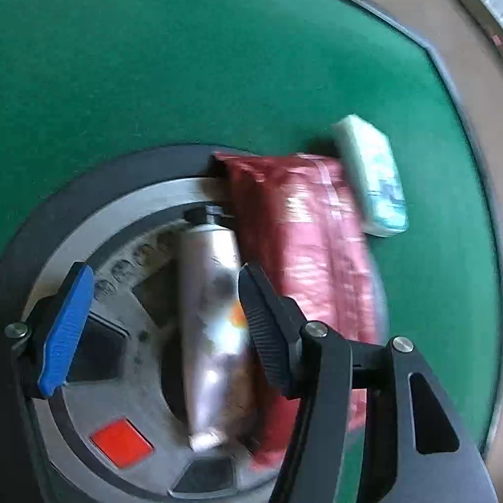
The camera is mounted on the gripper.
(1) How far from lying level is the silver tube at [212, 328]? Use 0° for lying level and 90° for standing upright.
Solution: 1 degree
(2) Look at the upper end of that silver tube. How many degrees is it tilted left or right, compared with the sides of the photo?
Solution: 4 degrees left
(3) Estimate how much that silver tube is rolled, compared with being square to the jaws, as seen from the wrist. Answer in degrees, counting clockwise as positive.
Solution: -5
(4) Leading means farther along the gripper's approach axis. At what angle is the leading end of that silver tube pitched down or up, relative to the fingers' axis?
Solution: 54 degrees up
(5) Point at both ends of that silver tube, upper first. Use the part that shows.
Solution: [201, 206] and [220, 449]
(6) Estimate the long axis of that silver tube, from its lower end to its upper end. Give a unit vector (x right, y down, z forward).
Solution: x=-0.14, y=-0.98, z=0.11
